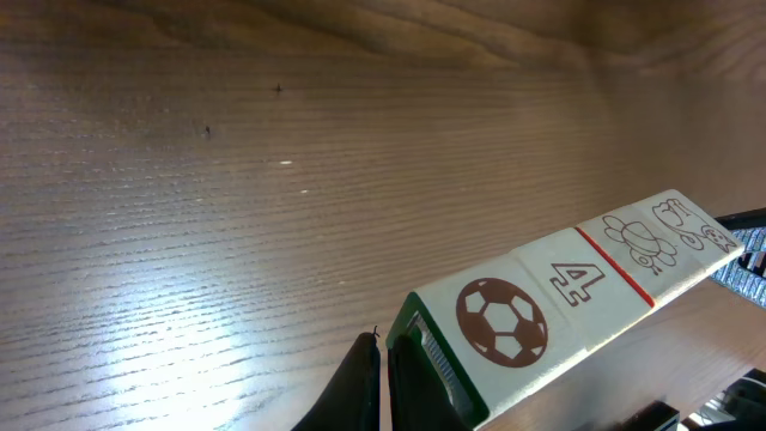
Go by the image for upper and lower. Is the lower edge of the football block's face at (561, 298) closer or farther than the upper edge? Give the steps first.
Normal (right, down, forward): (0.21, -0.68, -0.70)
Result: closer
